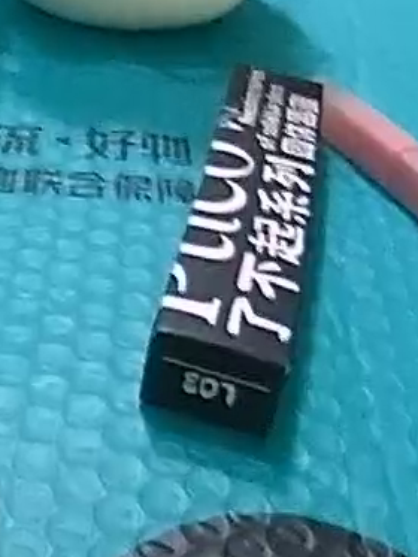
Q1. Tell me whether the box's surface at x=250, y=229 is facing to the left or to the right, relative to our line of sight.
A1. To the right.

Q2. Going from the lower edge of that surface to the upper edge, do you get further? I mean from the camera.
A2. Yes.

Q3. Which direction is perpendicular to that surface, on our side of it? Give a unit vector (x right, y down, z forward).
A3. (0.12, -0.79, -0.60)

